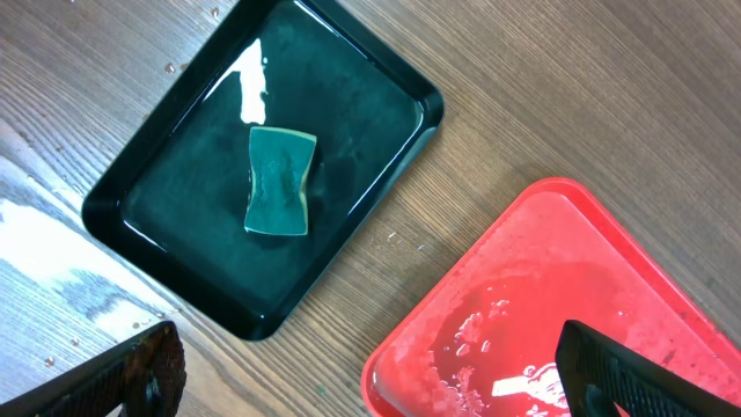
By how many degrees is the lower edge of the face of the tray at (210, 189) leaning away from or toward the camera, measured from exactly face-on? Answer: 2 deg away
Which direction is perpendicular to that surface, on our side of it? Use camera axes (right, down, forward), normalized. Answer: [0.10, 0.08, -0.99]
